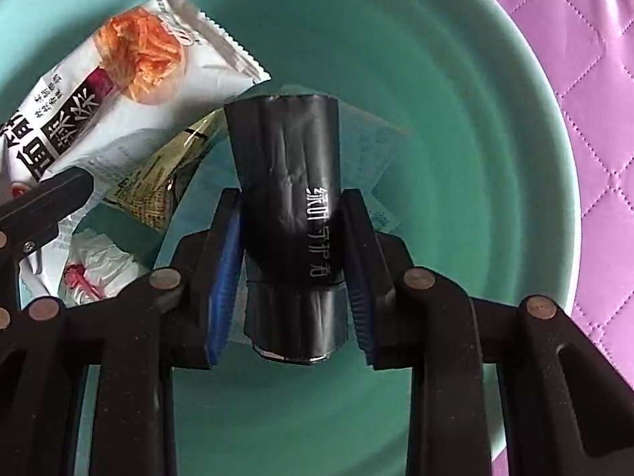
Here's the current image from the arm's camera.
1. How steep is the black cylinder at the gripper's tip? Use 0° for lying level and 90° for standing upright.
17°
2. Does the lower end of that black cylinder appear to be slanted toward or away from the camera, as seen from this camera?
Away
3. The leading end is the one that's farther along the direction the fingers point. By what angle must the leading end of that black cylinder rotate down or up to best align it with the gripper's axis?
Turn it down by 69°
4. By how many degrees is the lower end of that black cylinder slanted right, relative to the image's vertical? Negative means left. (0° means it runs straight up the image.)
5
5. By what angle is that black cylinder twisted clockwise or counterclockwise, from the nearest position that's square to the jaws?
Counterclockwise by 5°
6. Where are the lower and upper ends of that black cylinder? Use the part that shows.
(x=302, y=363) and (x=279, y=95)
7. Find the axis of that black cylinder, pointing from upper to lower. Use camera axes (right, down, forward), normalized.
(0.08, 0.97, 0.24)
